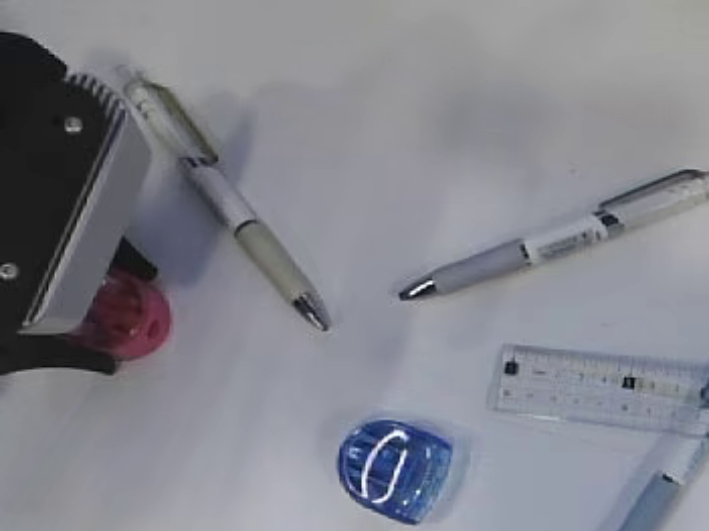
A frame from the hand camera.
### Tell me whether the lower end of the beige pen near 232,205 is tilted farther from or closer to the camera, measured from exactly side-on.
Closer.

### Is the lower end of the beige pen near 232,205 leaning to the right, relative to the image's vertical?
Yes.

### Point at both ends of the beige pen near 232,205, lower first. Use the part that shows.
326,331 and 125,64

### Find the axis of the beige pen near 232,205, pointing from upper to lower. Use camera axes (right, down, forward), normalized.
x=0.53, y=0.73, z=-0.44

